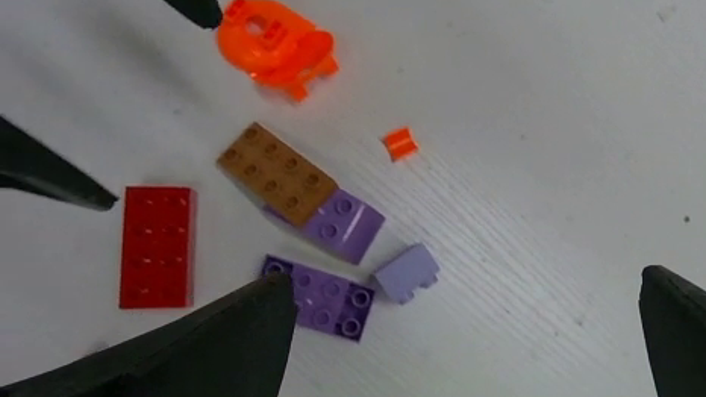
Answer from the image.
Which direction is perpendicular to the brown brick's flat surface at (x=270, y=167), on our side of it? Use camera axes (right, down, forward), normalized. x=-0.23, y=-0.33, z=-0.92
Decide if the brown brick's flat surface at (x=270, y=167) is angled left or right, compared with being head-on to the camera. left
